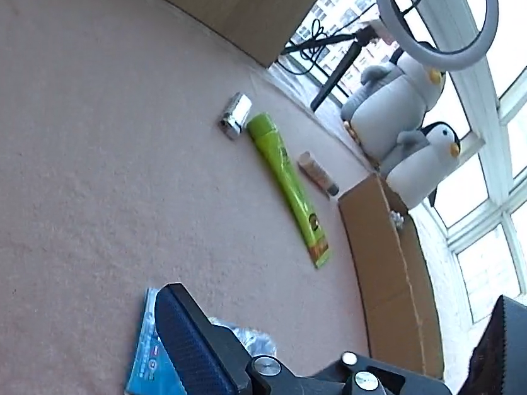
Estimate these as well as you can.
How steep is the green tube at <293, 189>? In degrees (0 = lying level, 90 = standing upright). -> 4°.
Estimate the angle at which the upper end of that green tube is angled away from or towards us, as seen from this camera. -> 0°.
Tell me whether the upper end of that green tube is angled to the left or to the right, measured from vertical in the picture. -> Left.
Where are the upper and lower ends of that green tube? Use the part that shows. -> <254, 117> and <325, 264>
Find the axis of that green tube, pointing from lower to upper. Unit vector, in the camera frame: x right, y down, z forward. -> x=-0.46, y=-0.89, z=0.02
